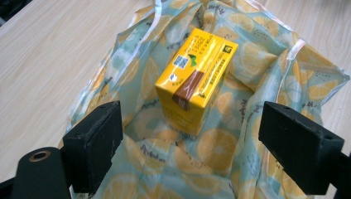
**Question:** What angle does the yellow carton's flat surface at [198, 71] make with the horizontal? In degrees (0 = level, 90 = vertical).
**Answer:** 2°

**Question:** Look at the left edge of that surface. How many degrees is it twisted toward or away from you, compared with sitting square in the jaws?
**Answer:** Away from me by 2°

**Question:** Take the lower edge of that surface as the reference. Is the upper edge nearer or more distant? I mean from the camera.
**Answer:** More distant

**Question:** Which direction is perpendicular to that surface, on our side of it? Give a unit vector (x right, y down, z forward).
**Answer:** [-0.03, -0.41, -0.91]

